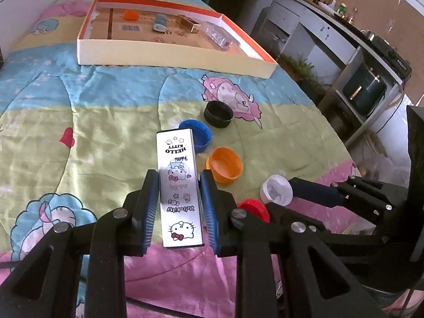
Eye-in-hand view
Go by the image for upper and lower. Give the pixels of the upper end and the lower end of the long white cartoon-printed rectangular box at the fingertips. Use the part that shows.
x=175, y=129 and x=182, y=247
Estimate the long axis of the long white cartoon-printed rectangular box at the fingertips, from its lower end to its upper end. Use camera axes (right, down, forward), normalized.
x=-0.13, y=-0.95, z=0.30
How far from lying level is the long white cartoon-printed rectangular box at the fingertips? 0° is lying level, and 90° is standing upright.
12°
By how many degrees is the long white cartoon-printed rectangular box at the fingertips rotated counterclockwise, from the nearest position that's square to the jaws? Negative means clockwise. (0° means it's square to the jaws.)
5
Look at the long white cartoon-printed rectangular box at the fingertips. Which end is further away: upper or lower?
upper
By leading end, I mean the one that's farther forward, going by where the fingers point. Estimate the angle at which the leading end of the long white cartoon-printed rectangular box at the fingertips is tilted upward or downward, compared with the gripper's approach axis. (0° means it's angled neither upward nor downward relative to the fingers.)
up by 46°
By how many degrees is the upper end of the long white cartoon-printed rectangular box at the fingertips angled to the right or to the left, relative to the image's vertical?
left by 4°
